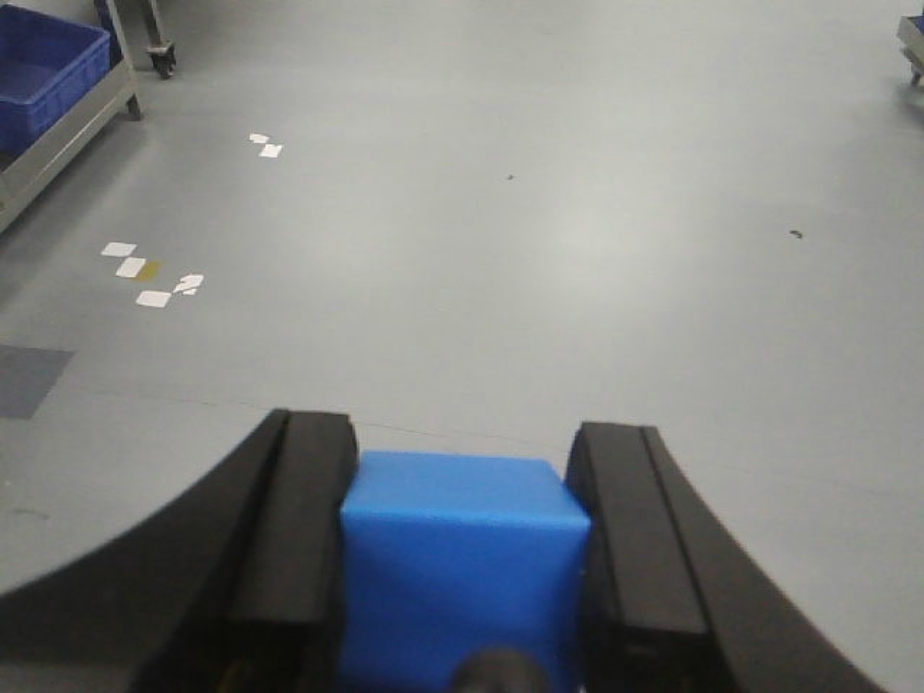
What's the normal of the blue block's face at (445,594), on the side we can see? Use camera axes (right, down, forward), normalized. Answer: x=0.03, y=0.34, z=-0.94
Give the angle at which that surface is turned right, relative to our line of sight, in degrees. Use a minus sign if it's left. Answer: 1
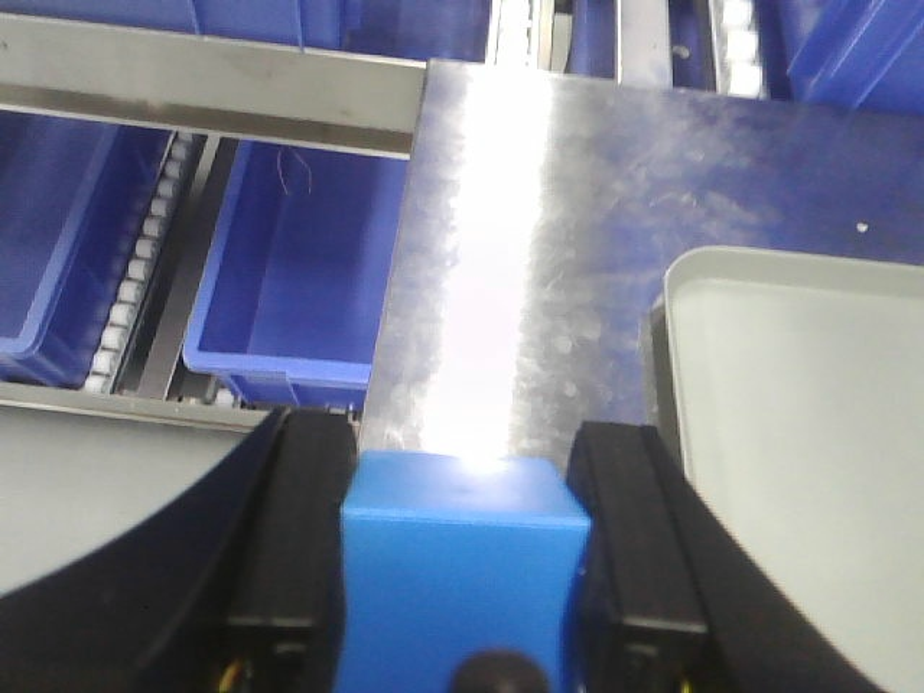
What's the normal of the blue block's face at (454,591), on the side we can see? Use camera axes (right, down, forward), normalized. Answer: x=0.06, y=0.23, z=-0.97
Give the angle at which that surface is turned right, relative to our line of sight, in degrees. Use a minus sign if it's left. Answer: 3
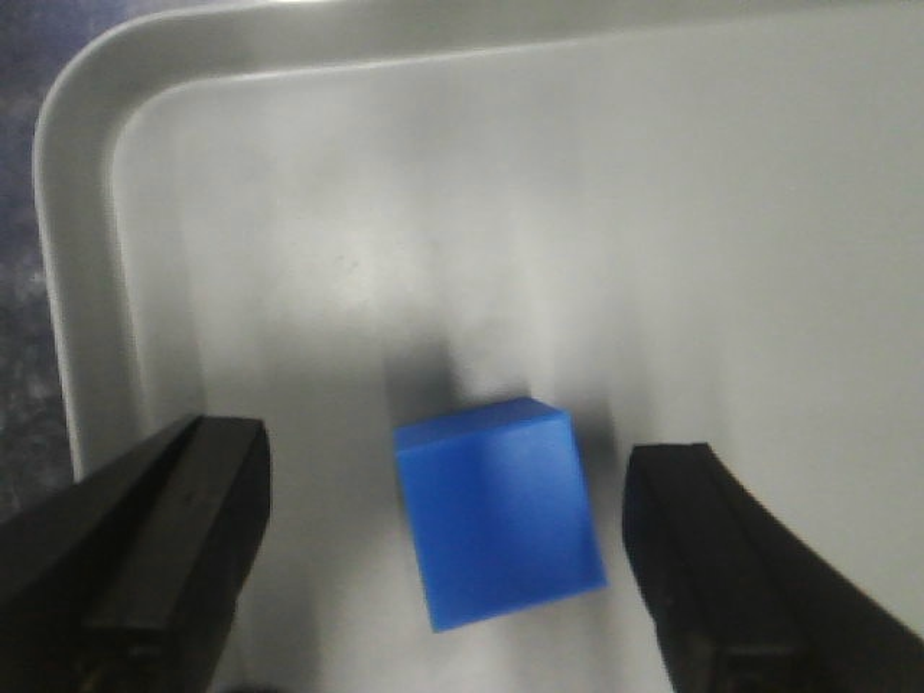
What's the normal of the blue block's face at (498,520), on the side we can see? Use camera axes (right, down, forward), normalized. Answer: x=0.13, y=-0.03, z=-0.99
